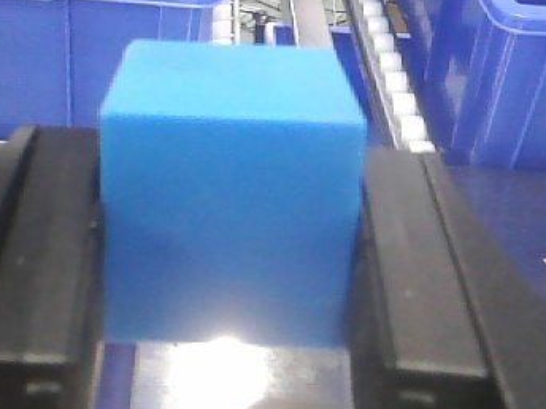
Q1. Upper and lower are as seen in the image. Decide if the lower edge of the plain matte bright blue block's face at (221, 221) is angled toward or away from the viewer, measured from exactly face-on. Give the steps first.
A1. Normal (right, down, forward): [0.05, 0.64, -0.77]
Result: away from the viewer

